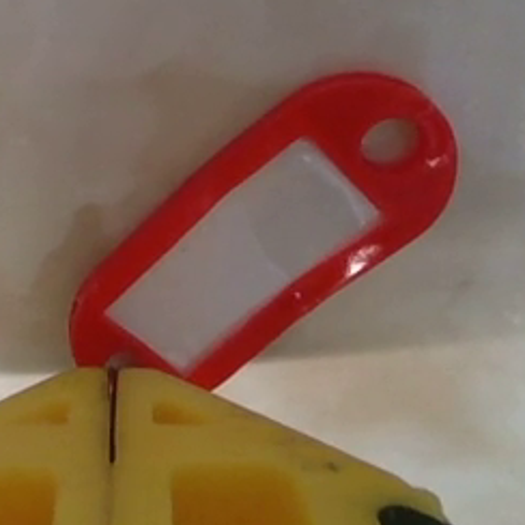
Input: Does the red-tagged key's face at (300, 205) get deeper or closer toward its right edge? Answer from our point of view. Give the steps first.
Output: Normal (right, down, forward): [0.21, 0.57, -0.80]
Result: deeper
